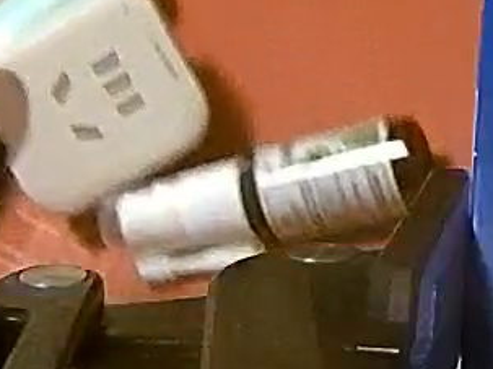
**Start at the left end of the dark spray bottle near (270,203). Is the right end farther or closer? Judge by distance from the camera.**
Closer

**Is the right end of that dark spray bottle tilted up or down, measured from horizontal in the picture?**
Up

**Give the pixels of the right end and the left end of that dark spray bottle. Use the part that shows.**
(436,155) and (104,247)

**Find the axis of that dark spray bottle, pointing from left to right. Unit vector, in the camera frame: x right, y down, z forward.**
x=0.89, y=-0.26, z=-0.37

